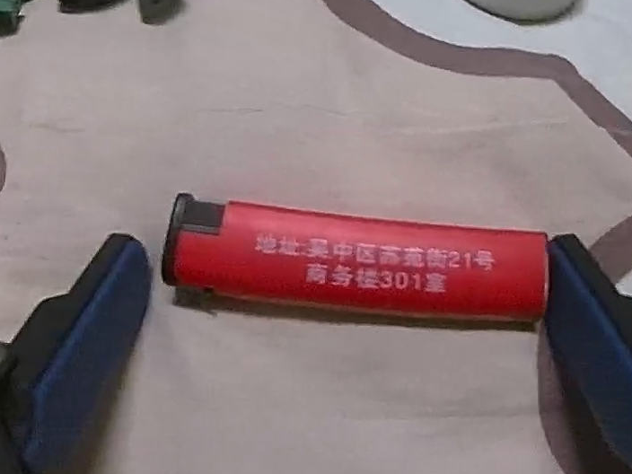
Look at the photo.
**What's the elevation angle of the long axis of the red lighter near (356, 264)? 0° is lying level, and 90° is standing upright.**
1°

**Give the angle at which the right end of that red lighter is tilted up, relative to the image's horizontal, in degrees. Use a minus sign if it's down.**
-7

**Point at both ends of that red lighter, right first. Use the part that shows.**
(548, 282) and (166, 233)

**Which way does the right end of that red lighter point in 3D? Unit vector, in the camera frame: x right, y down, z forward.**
[0.99, 0.14, -0.02]

